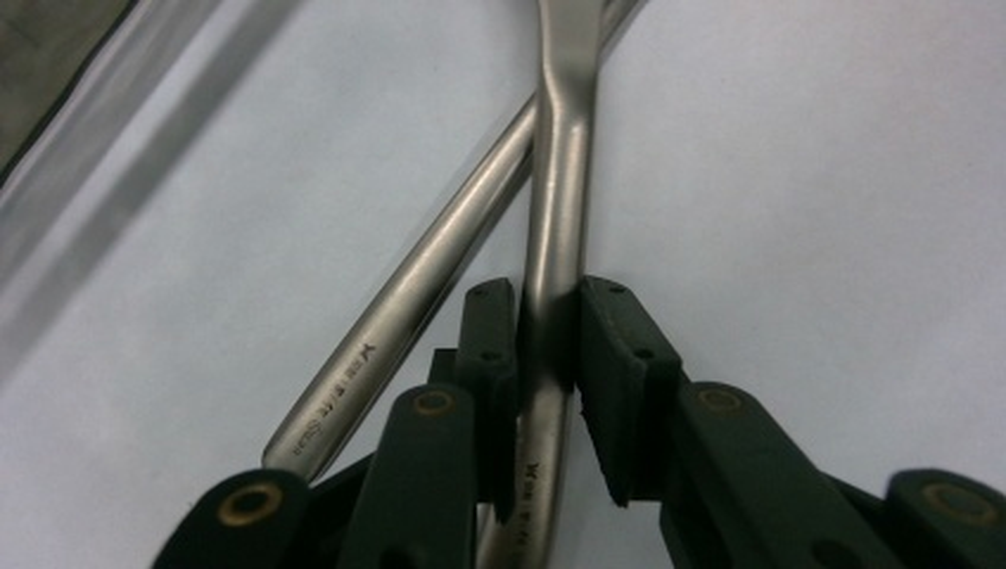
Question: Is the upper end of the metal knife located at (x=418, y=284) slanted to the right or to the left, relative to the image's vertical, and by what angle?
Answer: right by 36°

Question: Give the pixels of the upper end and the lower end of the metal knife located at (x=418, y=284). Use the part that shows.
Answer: (x=546, y=106) and (x=280, y=475)

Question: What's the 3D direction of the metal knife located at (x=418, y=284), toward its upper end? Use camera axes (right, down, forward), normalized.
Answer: x=0.59, y=-0.81, z=-0.04

